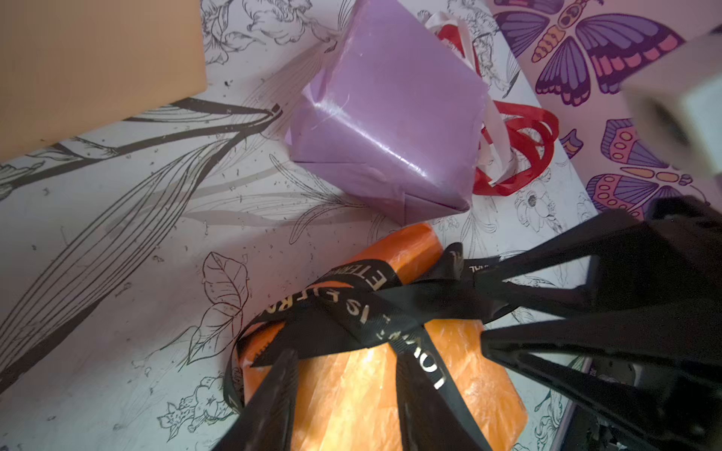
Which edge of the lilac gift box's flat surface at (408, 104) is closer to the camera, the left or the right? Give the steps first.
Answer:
Normal (right, down, forward): x=0.47, y=-0.20, z=-0.86
Result: The left edge.
